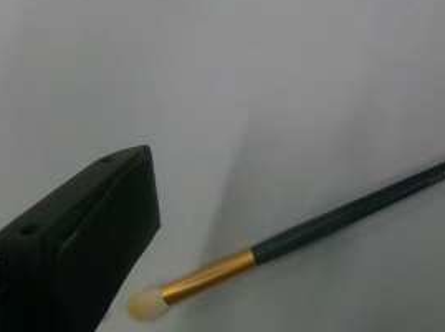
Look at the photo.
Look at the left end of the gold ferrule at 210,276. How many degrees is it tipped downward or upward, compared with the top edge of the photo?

down by 25 deg

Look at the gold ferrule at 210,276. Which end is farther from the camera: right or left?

left

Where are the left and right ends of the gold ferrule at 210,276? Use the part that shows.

163,298 and 253,256

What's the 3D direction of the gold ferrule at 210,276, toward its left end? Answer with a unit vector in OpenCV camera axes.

x=-0.88, y=0.42, z=0.21

